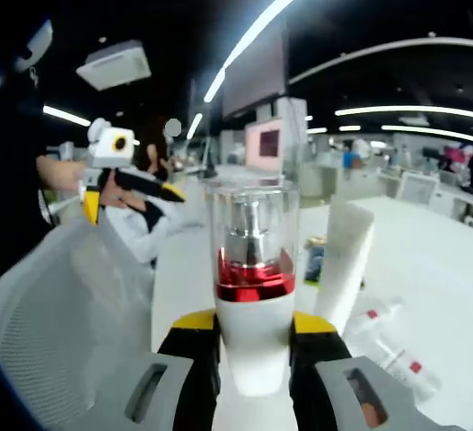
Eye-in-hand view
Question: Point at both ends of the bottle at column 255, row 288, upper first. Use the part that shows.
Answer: column 250, row 178 and column 260, row 395

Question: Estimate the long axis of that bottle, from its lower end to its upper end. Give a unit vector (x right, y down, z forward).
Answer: x=-0.05, y=-0.99, z=-0.13

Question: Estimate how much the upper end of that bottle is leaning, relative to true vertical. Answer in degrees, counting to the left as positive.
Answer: -1

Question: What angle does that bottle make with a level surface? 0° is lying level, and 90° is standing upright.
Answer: 79 deg

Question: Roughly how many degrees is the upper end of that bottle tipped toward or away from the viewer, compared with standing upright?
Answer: 11 deg away

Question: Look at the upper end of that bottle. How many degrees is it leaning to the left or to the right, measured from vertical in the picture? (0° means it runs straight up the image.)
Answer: 3 deg left

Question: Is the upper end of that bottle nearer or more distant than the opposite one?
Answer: nearer

